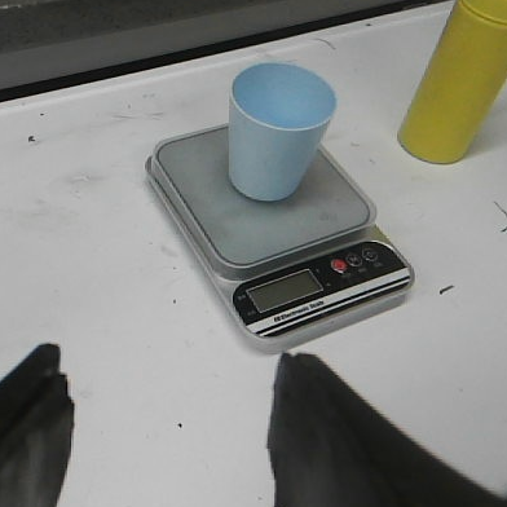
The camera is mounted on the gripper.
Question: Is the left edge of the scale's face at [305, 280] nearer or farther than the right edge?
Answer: nearer

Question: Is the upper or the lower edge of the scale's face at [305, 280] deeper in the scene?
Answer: the upper edge

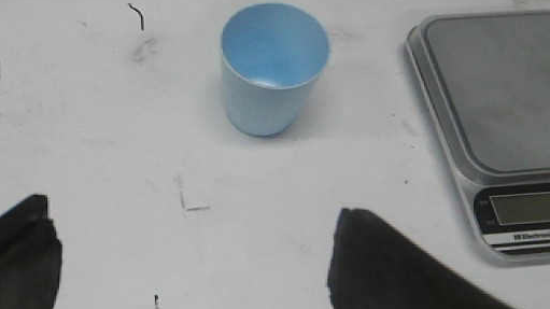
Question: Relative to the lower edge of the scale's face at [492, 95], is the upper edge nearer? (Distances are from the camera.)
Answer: nope

